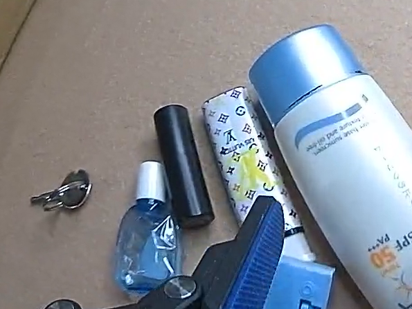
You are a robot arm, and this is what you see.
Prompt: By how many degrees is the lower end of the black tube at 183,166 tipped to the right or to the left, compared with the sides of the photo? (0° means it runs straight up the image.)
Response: 13° right

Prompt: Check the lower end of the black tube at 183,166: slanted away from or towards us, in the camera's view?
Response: towards

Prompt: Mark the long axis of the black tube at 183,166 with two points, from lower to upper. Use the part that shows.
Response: 199,228 and 170,104

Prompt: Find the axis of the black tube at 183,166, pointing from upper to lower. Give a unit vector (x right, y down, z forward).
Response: (0.22, 0.90, -0.39)

